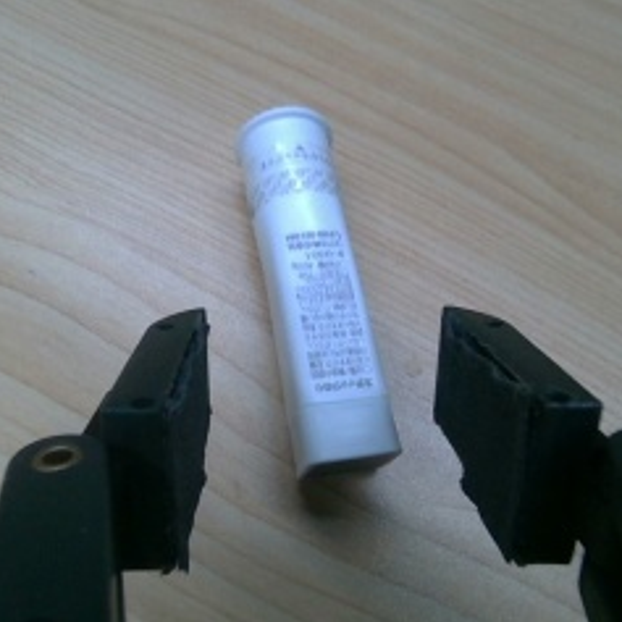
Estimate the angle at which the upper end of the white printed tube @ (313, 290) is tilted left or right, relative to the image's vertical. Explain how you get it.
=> Ends: upper (280, 107); lower (346, 470)
Result: left by 10 degrees
